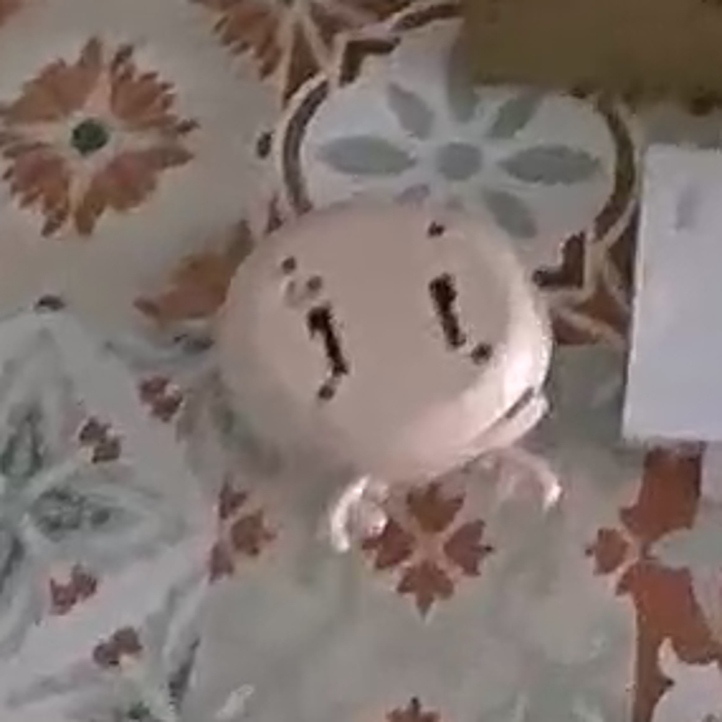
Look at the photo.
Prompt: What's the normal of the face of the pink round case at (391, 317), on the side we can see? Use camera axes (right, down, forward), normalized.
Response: [-0.03, -0.41, -0.91]

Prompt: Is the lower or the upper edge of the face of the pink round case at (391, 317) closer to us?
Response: The lower edge

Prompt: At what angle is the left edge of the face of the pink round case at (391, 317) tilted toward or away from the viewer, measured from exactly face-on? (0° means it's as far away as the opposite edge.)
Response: Away from the viewer by 1°

